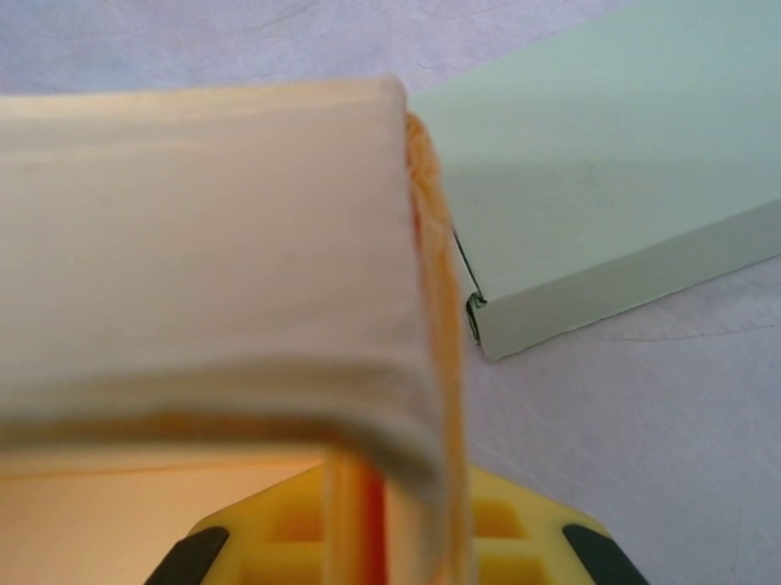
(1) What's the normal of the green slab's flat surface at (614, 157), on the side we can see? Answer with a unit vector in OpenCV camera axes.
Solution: [-0.26, -0.43, -0.87]
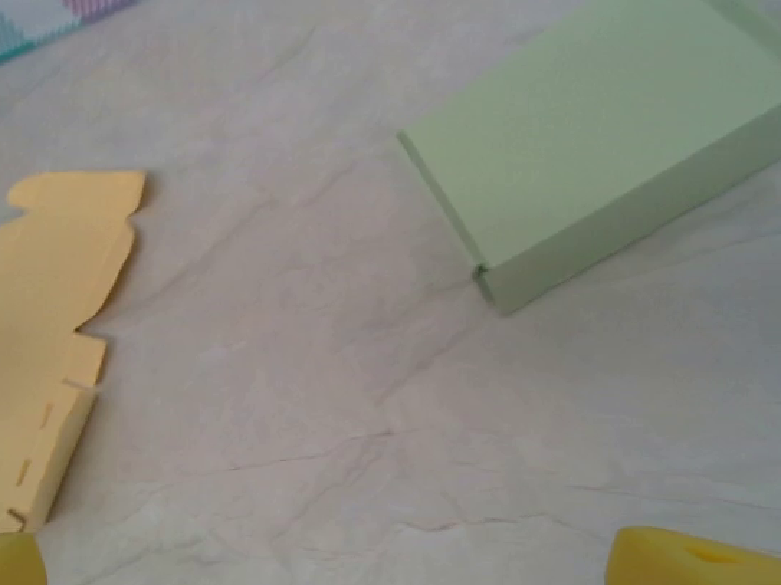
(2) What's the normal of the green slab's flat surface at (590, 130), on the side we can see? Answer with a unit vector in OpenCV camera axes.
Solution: [-0.37, -0.39, -0.85]
